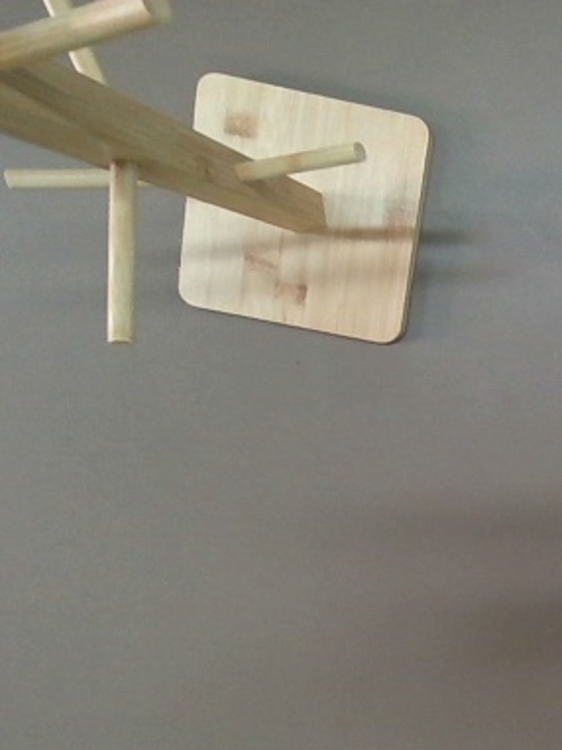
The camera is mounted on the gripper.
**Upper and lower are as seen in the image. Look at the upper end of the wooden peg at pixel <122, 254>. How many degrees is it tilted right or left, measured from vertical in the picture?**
Right by 2°.

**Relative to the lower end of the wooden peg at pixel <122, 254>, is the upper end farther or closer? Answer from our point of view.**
Farther.

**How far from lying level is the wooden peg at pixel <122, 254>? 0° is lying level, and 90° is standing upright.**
18°.

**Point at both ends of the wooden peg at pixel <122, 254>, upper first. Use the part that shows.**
<125, 160> and <120, 343>

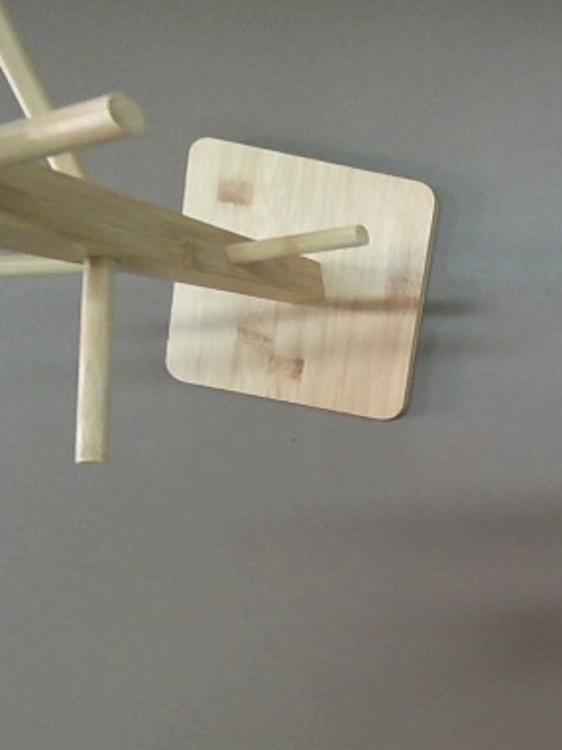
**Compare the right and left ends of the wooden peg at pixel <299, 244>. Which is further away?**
Left.

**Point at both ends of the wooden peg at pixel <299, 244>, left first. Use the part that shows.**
<226, 255> and <368, 234>

